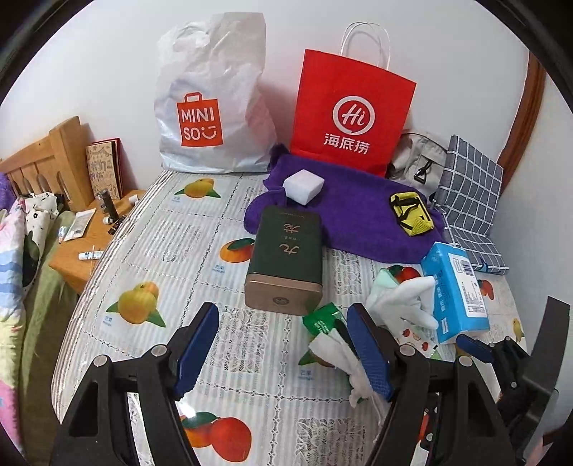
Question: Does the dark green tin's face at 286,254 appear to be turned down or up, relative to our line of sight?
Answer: Up.

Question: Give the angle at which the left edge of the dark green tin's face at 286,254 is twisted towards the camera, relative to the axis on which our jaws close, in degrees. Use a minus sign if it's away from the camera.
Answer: 6

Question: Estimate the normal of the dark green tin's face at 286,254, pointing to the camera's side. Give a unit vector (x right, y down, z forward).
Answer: x=0.13, y=-0.68, z=-0.72

